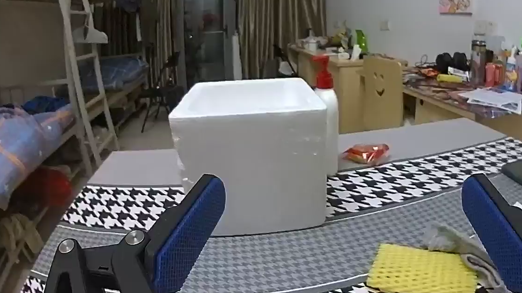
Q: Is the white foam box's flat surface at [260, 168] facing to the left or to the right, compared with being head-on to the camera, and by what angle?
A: 3 degrees right.
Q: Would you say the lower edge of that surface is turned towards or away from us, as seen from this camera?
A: Away.
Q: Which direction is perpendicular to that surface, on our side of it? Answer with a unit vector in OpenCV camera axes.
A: x=0.04, y=0.41, z=-0.91
